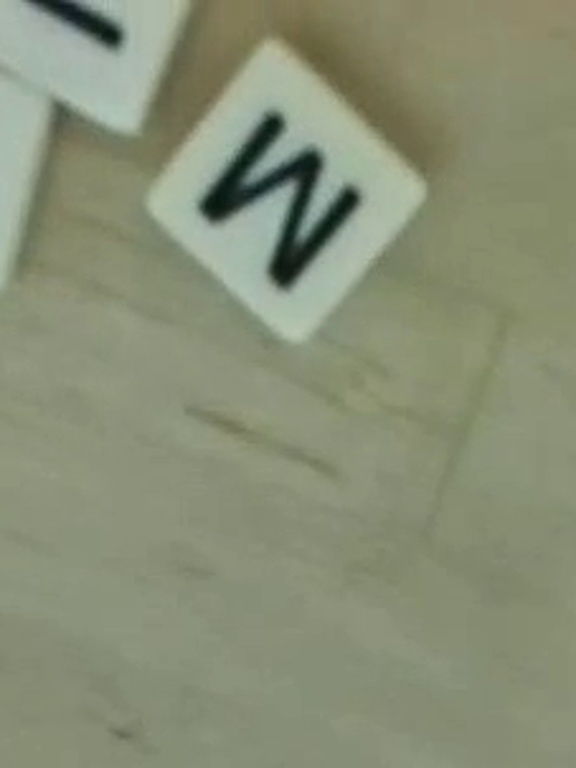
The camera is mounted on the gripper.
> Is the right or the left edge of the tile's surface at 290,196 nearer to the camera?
right
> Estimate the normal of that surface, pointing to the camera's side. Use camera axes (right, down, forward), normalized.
[-0.22, 0.19, -0.96]
